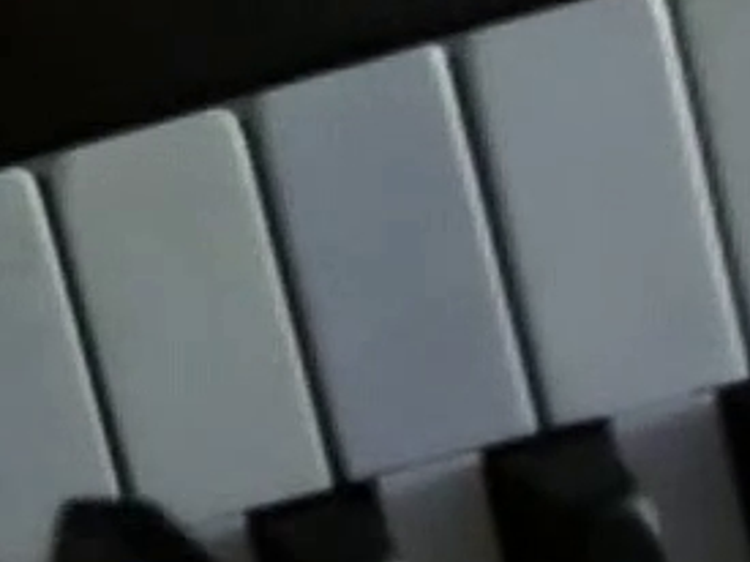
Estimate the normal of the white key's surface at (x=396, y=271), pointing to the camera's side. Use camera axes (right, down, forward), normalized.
(0.41, 0.07, -0.91)

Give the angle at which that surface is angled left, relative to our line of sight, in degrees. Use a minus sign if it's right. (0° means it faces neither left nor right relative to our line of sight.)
-25

